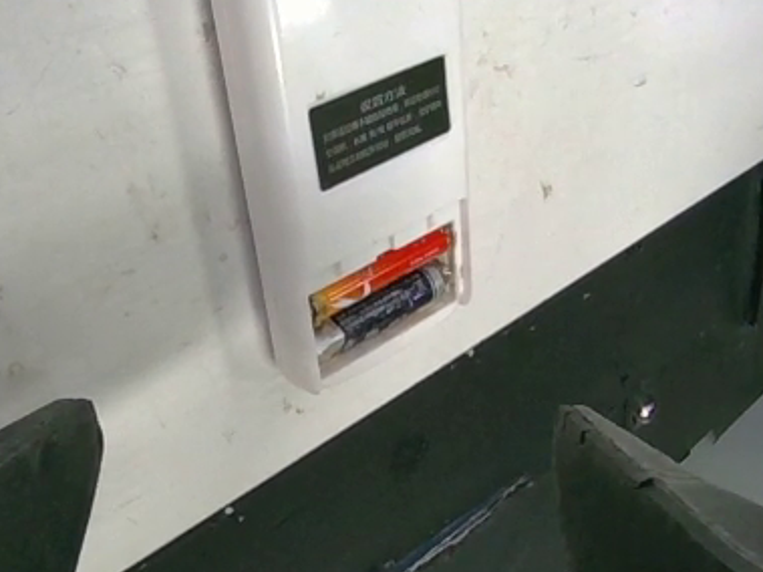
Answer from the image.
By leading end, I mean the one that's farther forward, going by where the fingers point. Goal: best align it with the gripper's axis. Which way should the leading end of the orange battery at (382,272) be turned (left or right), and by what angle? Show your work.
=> Ends: right (455,234); left (311,310)
Axis, left to right (right, down, forward): x=0.70, y=-0.38, z=0.60
Fingers: x=-0.01, y=-0.75, z=0.66
Result: Turn it left by 46 degrees
